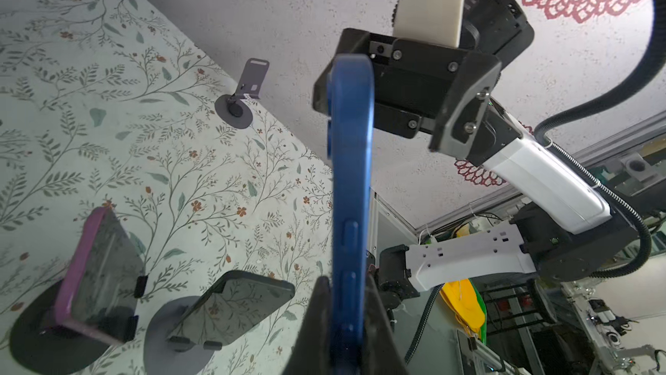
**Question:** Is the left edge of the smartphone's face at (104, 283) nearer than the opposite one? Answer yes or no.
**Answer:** Yes.

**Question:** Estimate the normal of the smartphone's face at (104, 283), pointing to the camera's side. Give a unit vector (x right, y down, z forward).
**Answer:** x=0.93, y=0.00, z=0.36

